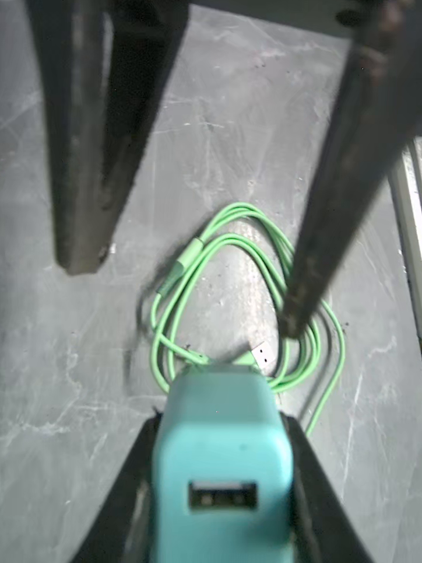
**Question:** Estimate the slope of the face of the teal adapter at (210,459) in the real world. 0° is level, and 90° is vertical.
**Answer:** 23 degrees

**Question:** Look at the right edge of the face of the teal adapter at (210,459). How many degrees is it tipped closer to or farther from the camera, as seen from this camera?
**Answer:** Farther from the camera by 1 degree

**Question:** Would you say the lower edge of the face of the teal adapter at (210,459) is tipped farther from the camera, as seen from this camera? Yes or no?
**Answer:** Yes

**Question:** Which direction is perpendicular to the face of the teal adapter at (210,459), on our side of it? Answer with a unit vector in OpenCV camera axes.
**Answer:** [0.01, 0.17, -0.99]

